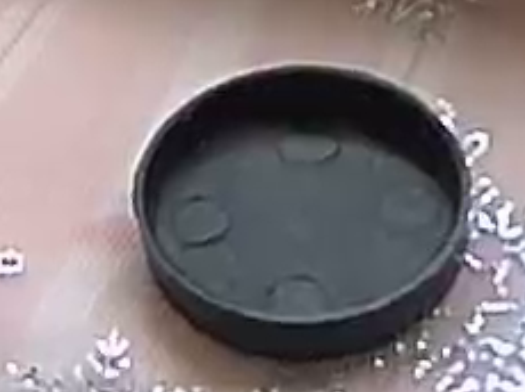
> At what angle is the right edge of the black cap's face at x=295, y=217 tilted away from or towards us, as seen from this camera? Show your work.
Normal (right, down, forward): x=-0.07, y=-0.65, z=-0.76
Result: 4 degrees towards
